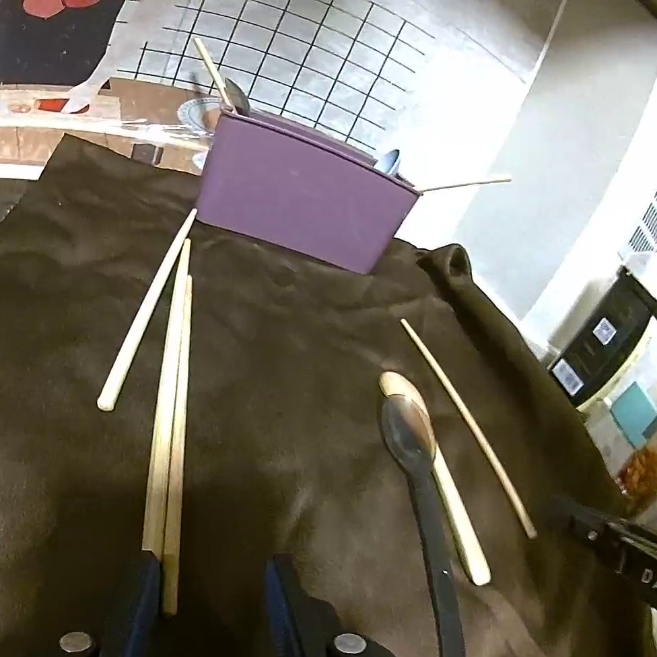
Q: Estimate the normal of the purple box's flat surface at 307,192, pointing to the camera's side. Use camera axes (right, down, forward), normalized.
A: (0.18, 0.59, -0.78)
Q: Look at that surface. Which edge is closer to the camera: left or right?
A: left
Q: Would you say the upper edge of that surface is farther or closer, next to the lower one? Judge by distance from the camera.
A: closer
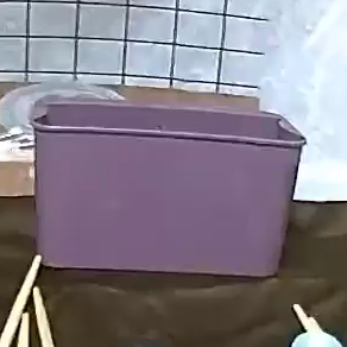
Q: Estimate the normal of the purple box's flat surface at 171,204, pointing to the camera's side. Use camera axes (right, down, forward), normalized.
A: (0.10, 0.32, -0.94)
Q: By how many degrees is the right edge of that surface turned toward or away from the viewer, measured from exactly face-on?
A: away by 6 degrees
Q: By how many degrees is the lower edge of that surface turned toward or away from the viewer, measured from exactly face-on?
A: away by 21 degrees
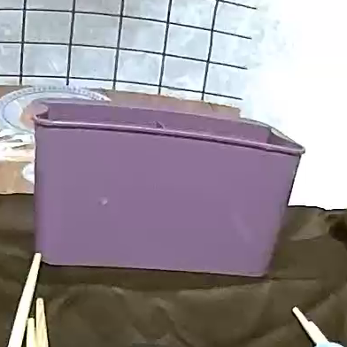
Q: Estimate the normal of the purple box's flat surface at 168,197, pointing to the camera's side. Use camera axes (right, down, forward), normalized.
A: (0.20, 0.32, -0.93)
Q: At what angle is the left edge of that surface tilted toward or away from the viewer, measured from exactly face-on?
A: toward by 12 degrees
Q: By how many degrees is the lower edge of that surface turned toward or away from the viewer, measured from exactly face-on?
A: away by 22 degrees
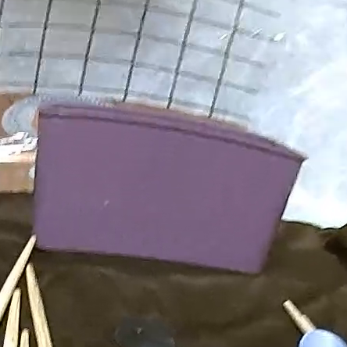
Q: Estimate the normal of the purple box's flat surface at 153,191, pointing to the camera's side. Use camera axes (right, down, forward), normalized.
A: (0.16, 0.25, -0.96)
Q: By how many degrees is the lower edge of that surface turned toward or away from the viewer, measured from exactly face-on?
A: away by 16 degrees
